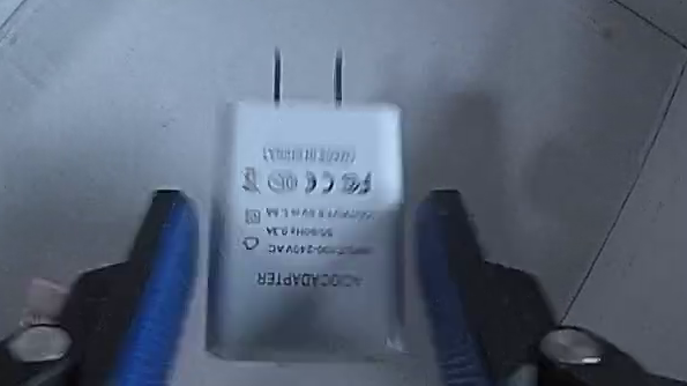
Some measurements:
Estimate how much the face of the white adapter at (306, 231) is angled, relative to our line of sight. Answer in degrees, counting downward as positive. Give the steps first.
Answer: Normal (right, down, forward): [0.09, -0.10, -0.99]
Result: -3
